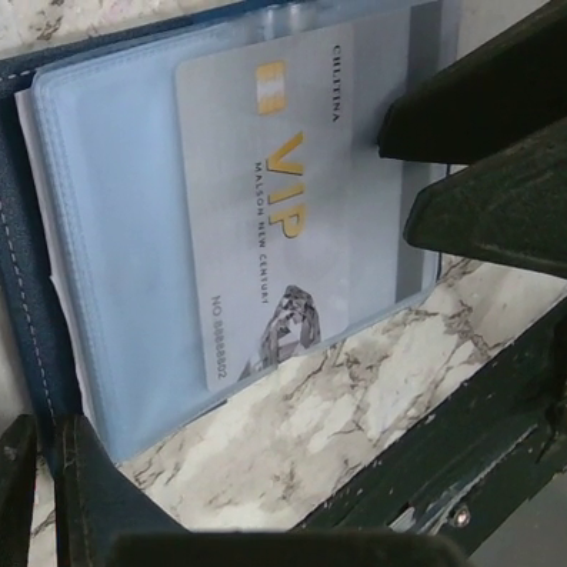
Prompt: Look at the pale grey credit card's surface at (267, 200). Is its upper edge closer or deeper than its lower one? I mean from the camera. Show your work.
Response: Normal (right, down, forward): x=0.71, y=0.25, z=-0.65
Result: Closer

